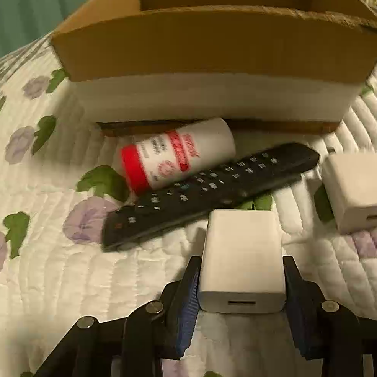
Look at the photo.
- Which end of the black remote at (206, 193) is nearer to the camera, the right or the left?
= Left
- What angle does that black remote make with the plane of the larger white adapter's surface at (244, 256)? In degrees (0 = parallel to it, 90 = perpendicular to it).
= 7°
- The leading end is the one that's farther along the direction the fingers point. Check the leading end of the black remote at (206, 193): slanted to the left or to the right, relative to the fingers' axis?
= Right
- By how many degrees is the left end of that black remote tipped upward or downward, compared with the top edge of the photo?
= 22° down
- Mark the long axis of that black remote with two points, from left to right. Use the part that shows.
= (98, 238) and (317, 150)
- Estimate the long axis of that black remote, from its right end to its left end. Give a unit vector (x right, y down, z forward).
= (-0.93, 0.37, -0.08)
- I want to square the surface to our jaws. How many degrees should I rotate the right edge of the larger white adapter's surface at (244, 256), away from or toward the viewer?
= 0°
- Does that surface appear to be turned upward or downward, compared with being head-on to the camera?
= Up
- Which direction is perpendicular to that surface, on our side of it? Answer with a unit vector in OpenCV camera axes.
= (-0.13, -0.80, -0.59)
